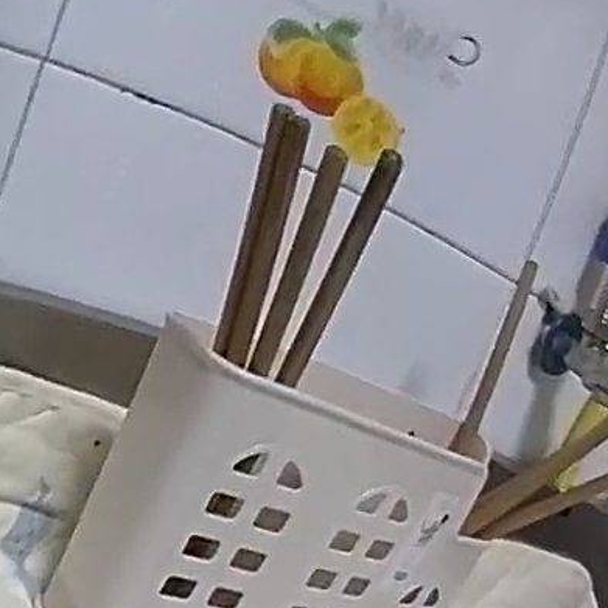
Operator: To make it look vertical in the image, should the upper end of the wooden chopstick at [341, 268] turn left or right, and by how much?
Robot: Turn it left by 26°.
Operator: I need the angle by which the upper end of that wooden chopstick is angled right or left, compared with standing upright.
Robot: Right by 2°.
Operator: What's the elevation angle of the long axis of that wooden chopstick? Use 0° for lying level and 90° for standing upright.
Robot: 67°.
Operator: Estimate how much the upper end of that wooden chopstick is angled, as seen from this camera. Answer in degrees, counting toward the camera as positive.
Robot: 27
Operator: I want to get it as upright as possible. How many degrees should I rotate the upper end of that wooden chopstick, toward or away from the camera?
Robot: Turn it away from the camera by 23°.
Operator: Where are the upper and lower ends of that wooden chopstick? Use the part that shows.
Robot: [395, 151] and [283, 384]
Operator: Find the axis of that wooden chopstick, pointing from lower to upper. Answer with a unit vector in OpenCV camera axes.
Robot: (0.40, -0.78, -0.49)
